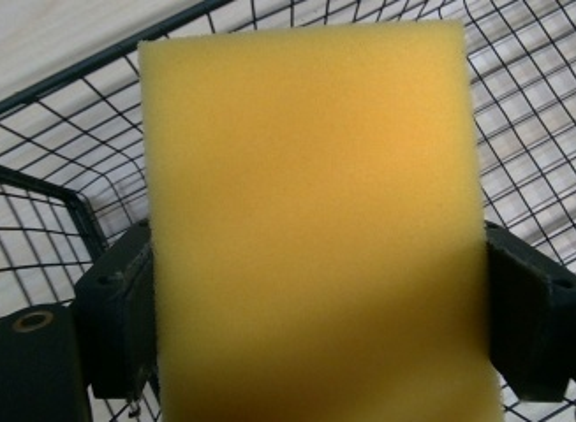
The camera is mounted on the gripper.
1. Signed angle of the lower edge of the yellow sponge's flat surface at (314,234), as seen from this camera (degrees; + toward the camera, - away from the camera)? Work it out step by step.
Normal (right, down, forward): [0.06, 0.02, -1.00]
Result: -5
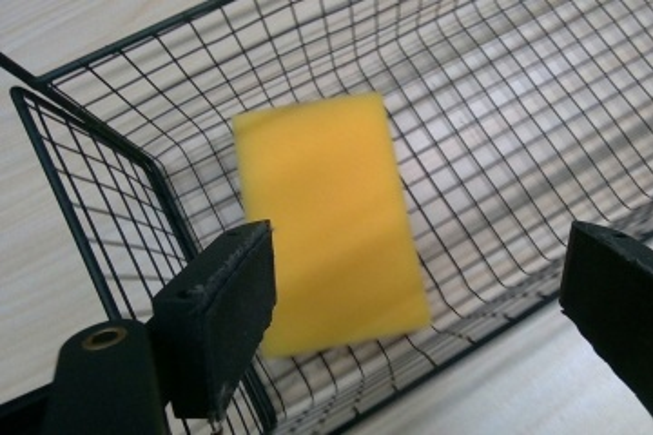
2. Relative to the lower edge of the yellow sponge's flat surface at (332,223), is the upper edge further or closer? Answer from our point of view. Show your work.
Normal (right, down, forward): [-0.12, -0.21, -0.97]
Result: further
